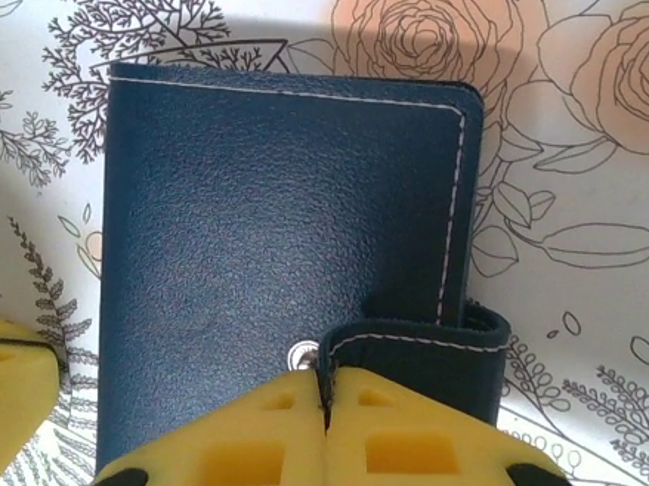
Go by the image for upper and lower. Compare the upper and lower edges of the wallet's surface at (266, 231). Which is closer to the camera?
the upper edge
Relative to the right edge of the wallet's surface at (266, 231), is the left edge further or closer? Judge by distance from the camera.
further
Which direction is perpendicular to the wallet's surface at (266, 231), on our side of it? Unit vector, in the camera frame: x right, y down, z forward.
x=-0.32, y=0.20, z=-0.93
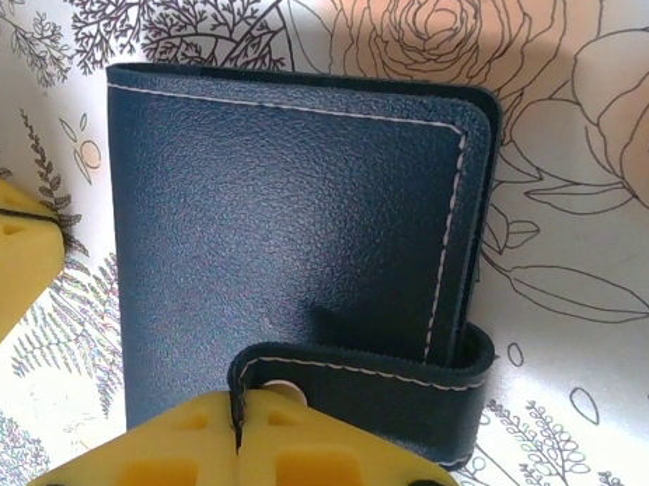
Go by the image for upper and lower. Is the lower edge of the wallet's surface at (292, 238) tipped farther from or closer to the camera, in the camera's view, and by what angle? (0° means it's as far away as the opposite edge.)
22 deg farther from the camera
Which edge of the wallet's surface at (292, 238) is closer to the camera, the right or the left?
the right edge
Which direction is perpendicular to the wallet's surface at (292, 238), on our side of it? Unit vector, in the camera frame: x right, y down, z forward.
x=-0.39, y=0.35, z=-0.85
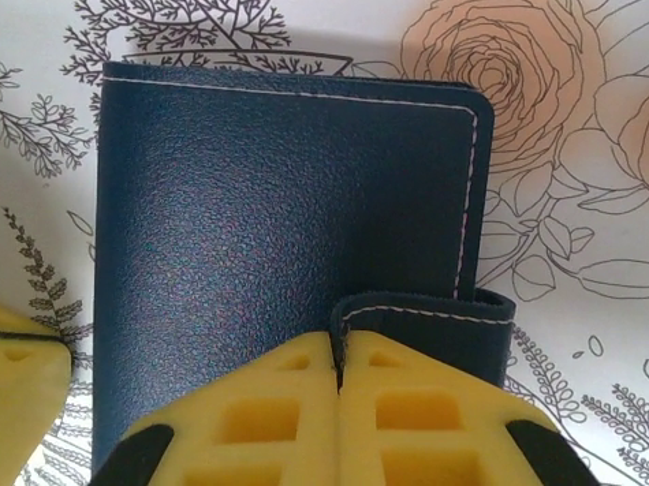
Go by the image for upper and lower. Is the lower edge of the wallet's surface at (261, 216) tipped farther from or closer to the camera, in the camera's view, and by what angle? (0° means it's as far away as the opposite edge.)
12 deg farther from the camera
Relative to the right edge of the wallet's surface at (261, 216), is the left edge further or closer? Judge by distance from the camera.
further
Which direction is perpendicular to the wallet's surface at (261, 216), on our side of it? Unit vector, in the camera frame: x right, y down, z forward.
x=-0.18, y=0.25, z=-0.95
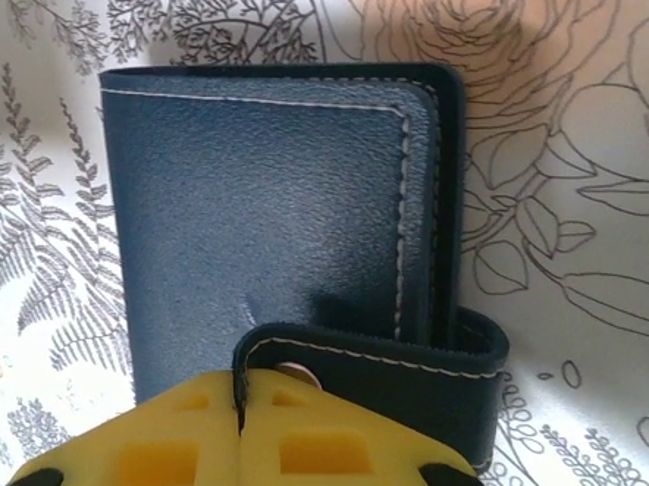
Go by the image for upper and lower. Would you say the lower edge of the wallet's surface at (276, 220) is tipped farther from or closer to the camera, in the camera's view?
farther from the camera
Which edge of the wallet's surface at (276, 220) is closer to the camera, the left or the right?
the right edge
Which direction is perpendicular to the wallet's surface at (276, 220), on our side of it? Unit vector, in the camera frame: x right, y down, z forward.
x=-0.51, y=0.34, z=-0.79
